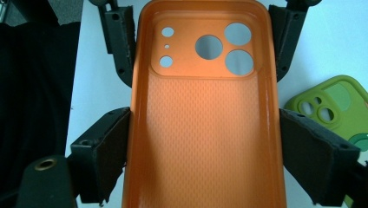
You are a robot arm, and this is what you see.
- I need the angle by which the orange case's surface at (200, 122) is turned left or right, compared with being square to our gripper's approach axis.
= 1° left
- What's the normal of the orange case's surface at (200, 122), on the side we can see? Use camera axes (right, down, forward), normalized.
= (-0.01, -0.23, -0.97)
